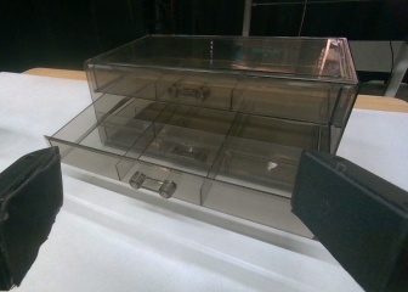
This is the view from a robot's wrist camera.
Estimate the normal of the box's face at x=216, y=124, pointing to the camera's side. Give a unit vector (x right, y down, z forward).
(-0.32, 0.49, -0.81)
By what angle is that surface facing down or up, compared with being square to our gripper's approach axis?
16° down
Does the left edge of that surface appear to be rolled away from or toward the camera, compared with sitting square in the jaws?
away
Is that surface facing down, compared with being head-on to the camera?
yep
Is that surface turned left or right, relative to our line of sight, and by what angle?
18° left
